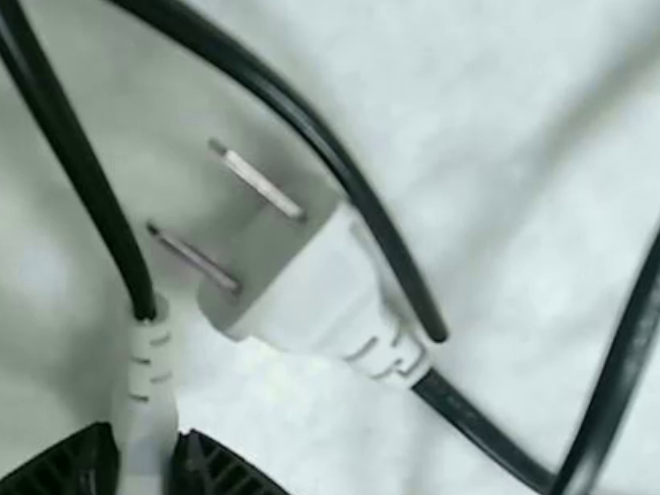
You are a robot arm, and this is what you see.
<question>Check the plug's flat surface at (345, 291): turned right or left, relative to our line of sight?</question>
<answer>Right.</answer>
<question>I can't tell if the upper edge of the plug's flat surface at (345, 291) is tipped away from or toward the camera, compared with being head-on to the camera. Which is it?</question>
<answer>Toward.</answer>
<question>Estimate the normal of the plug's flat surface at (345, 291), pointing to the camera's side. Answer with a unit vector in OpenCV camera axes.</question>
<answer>[0.48, 0.49, -0.73]</answer>
